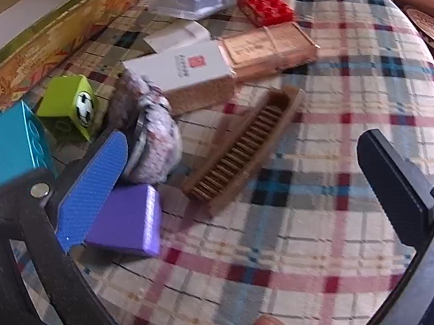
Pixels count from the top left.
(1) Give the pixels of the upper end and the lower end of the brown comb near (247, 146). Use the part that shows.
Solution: (294, 84) and (198, 205)
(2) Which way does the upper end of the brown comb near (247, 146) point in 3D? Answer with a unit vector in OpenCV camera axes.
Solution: x=0.62, y=-0.73, z=0.29
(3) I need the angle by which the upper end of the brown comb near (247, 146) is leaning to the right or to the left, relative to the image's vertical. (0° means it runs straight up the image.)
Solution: Right by 39 deg.
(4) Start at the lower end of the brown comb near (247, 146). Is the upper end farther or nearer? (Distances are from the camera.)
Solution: Farther.
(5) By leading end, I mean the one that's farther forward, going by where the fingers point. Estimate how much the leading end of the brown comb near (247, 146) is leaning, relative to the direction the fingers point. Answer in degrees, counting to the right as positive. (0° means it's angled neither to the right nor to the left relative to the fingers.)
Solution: 39
